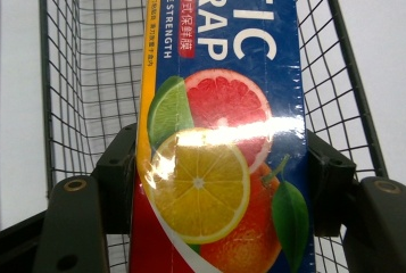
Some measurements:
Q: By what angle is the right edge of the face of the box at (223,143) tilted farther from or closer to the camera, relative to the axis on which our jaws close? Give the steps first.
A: Normal (right, down, forward): [0.05, -0.20, -0.98]
Line between the fingertips: [1.00, 0.00, 0.06]
Result: Closer by 1°
